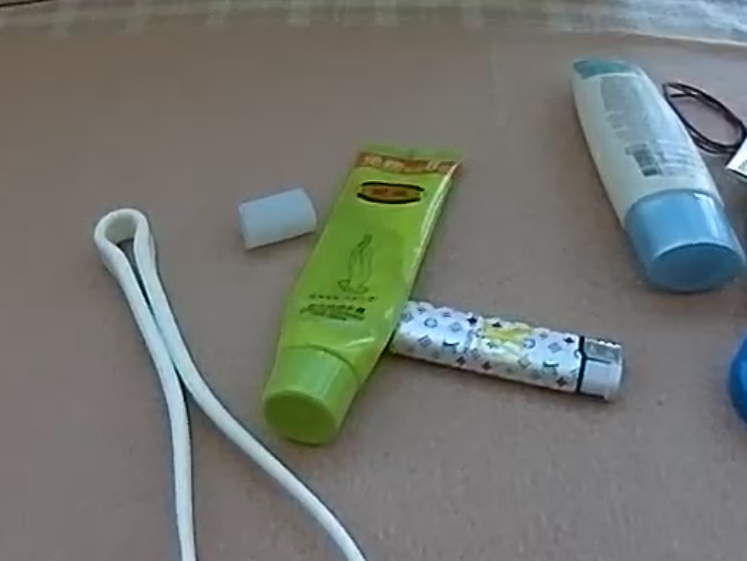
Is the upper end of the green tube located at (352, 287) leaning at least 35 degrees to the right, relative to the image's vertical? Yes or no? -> No
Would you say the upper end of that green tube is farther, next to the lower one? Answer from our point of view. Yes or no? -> Yes
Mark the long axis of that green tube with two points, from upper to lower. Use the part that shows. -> (415, 137) and (292, 440)
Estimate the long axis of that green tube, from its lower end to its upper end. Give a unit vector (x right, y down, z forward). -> (0.24, -0.63, 0.74)
